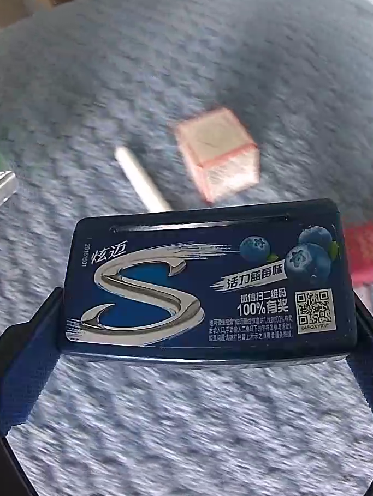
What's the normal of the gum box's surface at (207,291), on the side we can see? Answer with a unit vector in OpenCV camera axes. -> x=-0.23, y=-0.41, z=-0.88
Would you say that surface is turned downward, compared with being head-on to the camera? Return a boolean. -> false
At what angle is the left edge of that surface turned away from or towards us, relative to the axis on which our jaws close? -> away by 11 degrees
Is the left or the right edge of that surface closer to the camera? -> right
